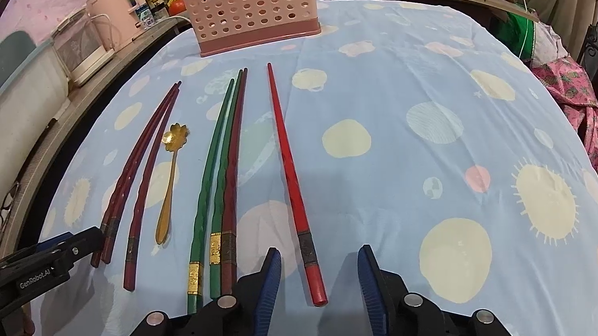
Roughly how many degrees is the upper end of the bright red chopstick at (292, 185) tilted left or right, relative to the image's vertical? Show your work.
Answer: Ends: upper (268, 63); lower (321, 306)
Result: 12° left
